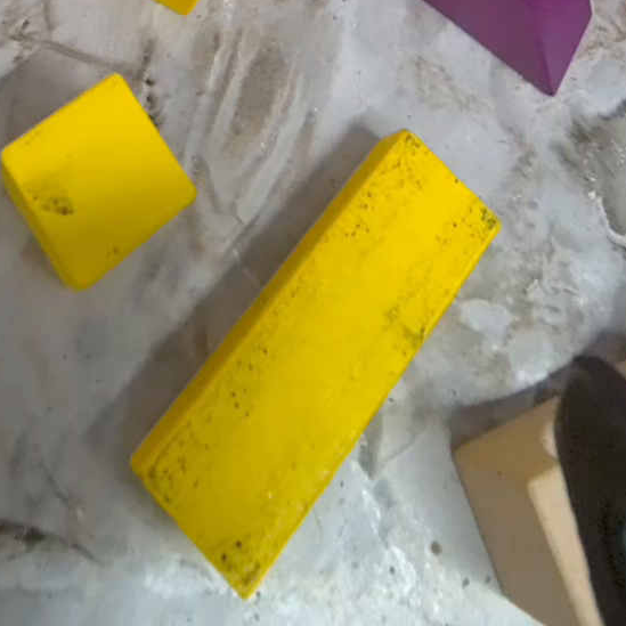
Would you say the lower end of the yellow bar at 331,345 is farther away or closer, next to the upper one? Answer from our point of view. closer
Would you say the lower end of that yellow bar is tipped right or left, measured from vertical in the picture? left
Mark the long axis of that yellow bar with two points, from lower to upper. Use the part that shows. 195,548 and 451,165
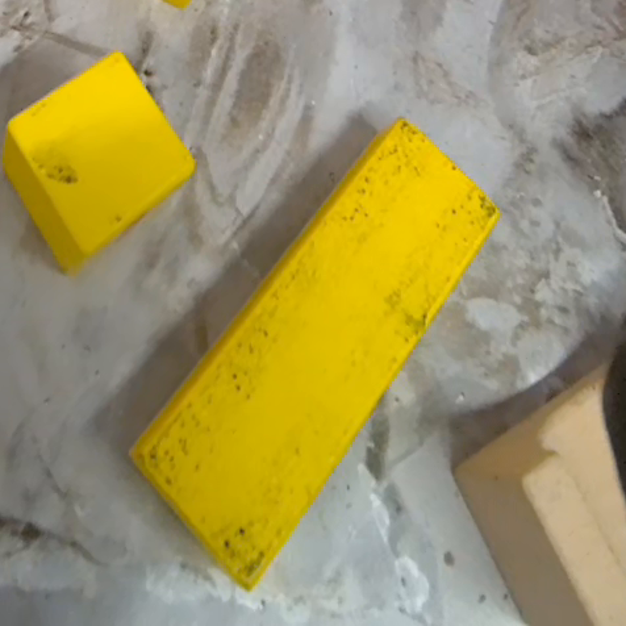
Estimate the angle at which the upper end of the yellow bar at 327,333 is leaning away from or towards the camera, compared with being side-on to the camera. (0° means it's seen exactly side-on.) away from the camera by 17 deg
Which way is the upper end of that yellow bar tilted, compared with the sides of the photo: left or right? right
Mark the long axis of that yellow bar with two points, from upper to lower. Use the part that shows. 447,154 and 192,532
